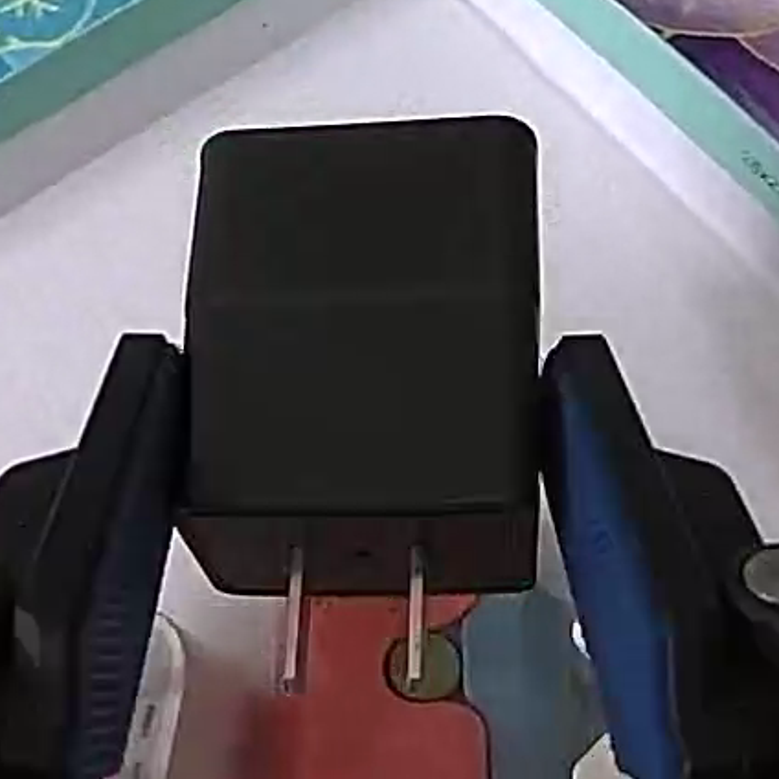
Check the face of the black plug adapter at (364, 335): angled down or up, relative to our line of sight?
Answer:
Up.
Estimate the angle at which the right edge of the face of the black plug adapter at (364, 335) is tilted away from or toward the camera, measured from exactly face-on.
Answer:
5 deg toward.
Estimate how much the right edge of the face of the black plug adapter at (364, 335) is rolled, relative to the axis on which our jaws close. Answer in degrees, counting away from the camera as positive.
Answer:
-6
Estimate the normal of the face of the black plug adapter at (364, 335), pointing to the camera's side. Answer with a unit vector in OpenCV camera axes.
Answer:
x=-0.06, y=-0.32, z=-0.95
